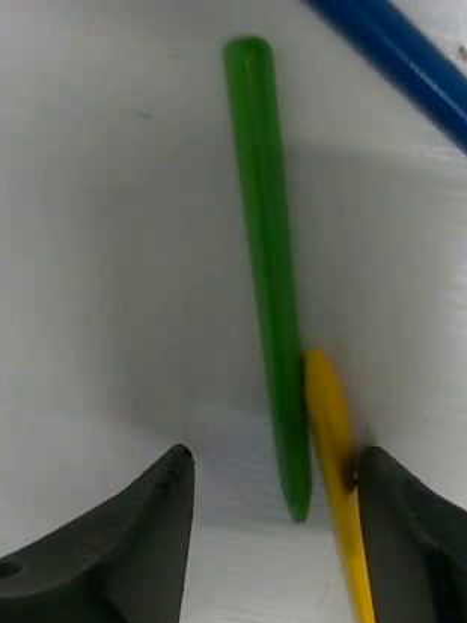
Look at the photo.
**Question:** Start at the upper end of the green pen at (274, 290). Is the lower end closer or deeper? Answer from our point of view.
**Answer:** Deeper

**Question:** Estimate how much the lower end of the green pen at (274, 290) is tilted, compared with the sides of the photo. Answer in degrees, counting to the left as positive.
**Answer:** -7

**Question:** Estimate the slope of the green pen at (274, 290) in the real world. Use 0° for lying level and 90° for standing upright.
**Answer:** 2 degrees

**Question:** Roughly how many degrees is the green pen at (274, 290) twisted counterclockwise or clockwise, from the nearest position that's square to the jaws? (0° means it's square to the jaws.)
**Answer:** CCW by 5 degrees

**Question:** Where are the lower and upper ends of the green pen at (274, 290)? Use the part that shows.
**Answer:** (302, 521) and (244, 37)

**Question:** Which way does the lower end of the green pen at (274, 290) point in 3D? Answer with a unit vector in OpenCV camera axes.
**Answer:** x=0.14, y=0.85, z=0.50

